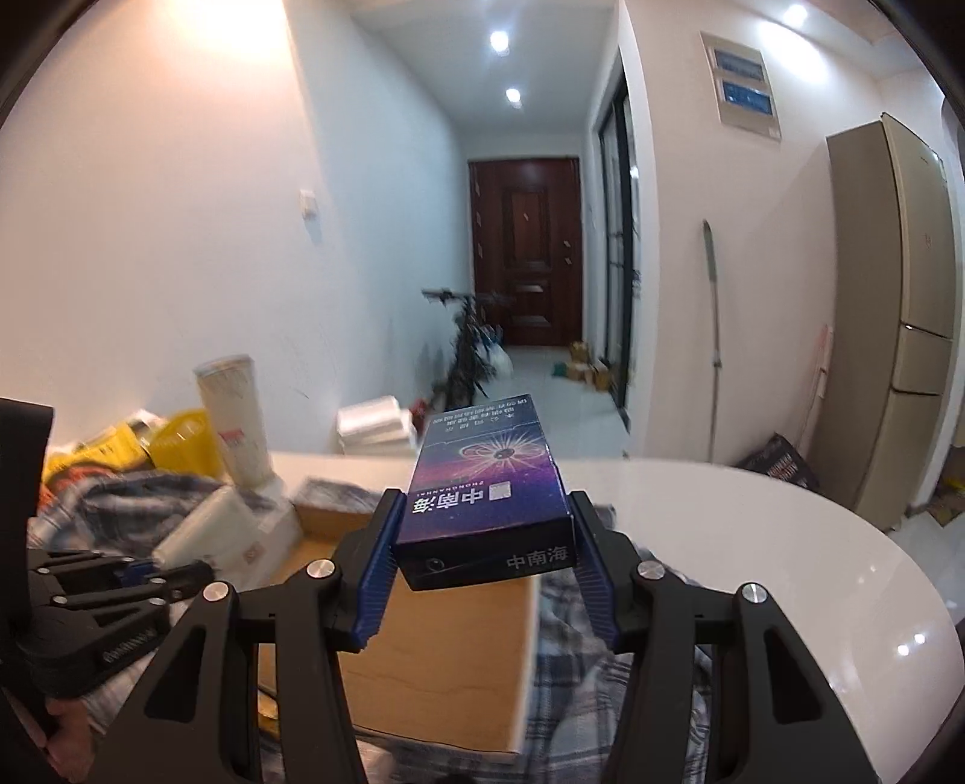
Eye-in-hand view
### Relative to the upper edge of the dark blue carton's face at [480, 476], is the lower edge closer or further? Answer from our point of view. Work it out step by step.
Normal (right, down, forward): [-0.20, -0.91, -0.36]
Result: Closer.

